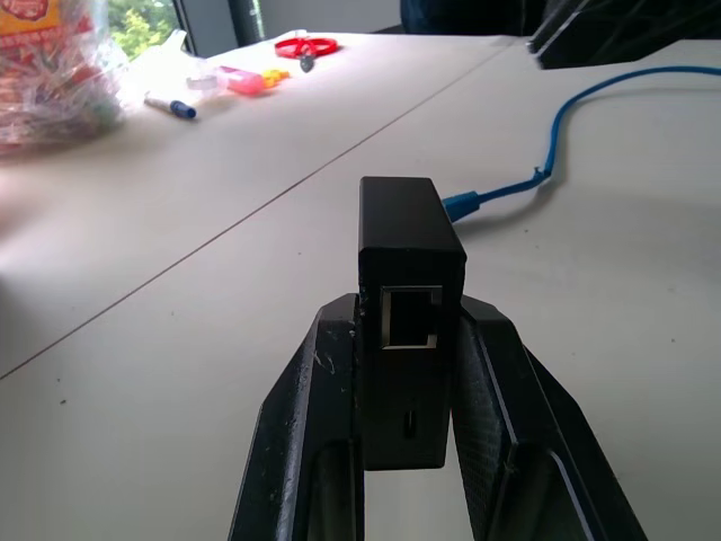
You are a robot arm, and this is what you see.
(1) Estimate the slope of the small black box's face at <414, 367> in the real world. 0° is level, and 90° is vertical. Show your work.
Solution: Normal (right, down, forward): (0.01, 0.31, -0.95)
Up: (-0.12, -0.79, -0.60)
Result: 71 degrees.
